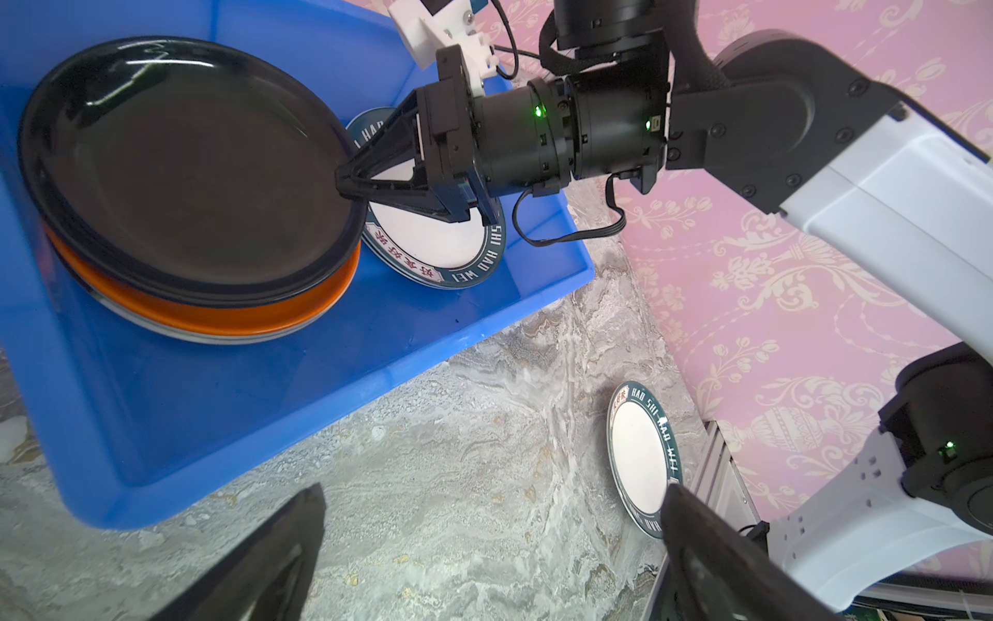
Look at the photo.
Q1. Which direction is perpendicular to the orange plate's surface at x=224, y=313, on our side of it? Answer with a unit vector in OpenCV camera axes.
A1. (0.65, -0.36, -0.67)

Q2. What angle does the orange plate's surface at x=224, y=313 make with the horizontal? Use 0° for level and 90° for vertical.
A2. 3°.

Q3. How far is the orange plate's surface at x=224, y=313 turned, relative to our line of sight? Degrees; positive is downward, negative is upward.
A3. -21

